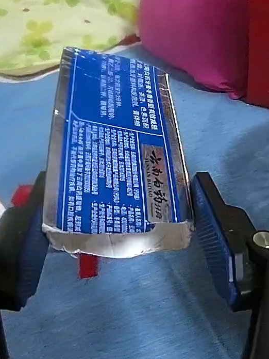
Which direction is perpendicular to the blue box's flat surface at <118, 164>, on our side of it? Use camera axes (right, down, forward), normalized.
(0.34, -0.46, -0.82)

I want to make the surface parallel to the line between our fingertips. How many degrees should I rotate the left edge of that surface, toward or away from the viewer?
Turn it away from the viewer by 17°.

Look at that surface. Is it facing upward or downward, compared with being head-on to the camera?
Up.

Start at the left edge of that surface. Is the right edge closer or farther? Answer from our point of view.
Farther.

